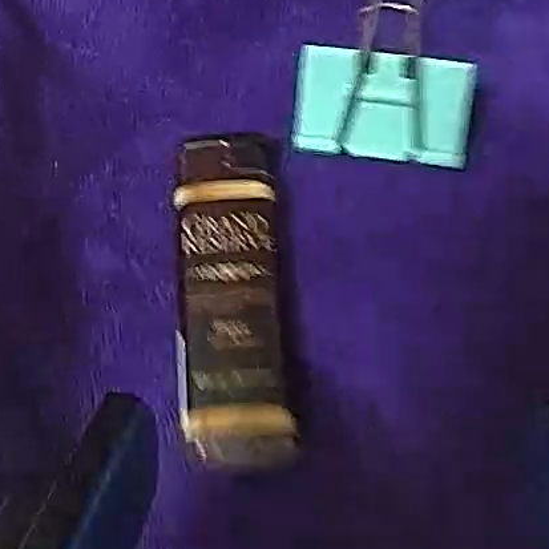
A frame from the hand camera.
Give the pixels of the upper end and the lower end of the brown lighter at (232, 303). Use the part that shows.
(225, 134) and (243, 472)
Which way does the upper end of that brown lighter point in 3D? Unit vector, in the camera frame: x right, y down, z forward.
[-0.07, -0.87, 0.48]
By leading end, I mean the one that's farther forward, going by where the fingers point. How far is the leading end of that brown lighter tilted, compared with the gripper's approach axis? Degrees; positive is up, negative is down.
41
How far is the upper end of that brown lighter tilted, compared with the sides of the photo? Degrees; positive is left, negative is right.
3
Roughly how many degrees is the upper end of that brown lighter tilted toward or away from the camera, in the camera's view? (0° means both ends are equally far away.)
Away from the camera by 28°
